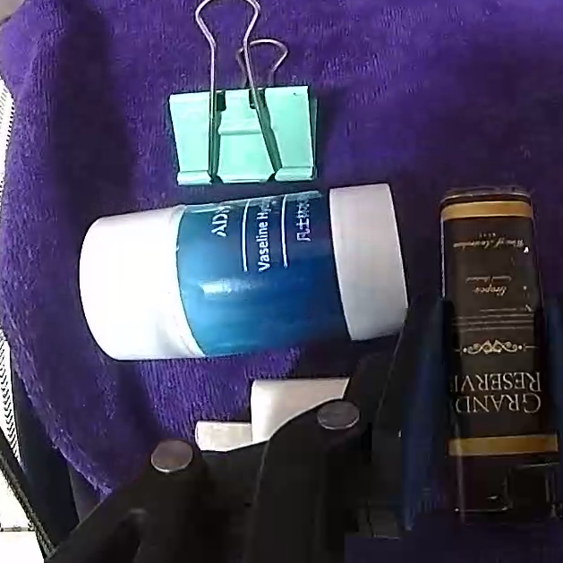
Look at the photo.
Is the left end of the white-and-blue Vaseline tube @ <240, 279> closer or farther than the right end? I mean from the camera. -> Farther.
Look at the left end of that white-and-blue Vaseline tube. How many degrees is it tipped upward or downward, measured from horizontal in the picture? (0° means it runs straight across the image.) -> 5 deg down.
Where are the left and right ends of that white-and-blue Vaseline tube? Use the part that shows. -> <80, 291> and <402, 262>
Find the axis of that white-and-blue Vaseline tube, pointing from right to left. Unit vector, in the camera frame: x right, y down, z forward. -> x=-0.98, y=0.11, z=0.16
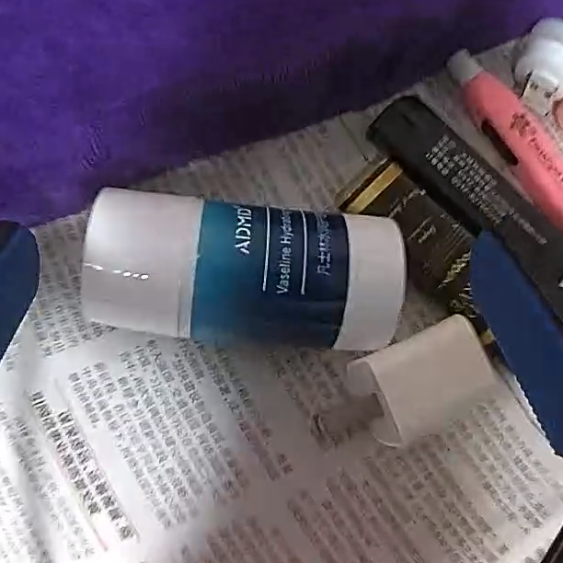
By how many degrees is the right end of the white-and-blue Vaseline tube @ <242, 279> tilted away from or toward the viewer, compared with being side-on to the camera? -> 3 deg away.
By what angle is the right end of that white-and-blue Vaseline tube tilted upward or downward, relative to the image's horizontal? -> 8 deg down.
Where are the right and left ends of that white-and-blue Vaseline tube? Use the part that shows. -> <405, 295> and <81, 251>
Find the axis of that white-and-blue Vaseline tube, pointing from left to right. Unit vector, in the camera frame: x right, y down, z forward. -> x=0.99, y=0.13, z=0.12
